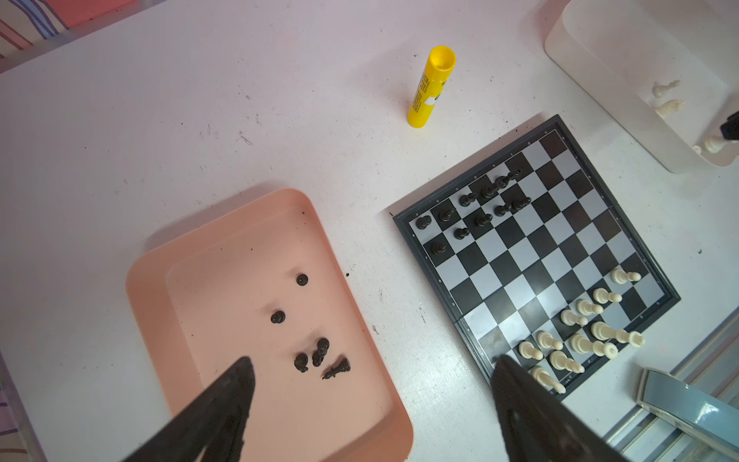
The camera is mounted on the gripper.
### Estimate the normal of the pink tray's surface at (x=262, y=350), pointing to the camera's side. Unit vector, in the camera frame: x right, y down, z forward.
[0.06, -0.14, -0.99]

